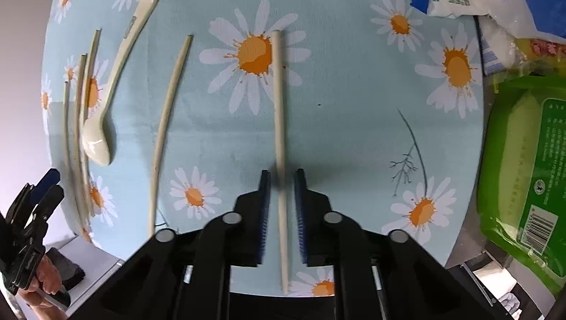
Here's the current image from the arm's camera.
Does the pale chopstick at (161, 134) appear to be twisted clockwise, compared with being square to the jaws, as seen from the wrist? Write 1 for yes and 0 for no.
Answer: 1
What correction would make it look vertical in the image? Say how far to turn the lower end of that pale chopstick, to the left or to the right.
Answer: Turn it right by 11 degrees.
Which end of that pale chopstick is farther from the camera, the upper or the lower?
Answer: Lower.
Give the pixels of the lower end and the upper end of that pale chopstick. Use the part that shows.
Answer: (151, 237) and (189, 34)
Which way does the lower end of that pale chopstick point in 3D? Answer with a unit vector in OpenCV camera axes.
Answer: [-0.33, 0.89, 0.30]
